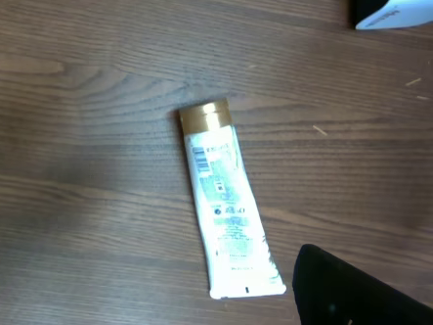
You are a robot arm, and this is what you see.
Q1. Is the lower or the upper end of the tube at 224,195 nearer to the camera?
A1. upper

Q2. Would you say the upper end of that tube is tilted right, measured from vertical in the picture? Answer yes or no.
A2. no

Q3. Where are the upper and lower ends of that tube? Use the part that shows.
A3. 199,103 and 250,297

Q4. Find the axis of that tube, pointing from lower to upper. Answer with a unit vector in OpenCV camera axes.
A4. (-0.24, -0.96, -0.14)

